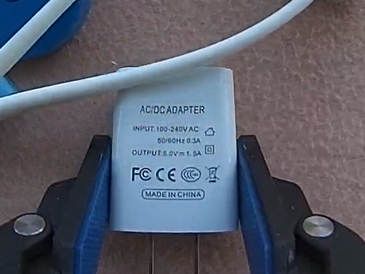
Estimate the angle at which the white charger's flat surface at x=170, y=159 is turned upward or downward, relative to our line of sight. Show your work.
Normal (right, down, forward): [-0.03, -0.19, -0.98]
Result: 8 degrees upward
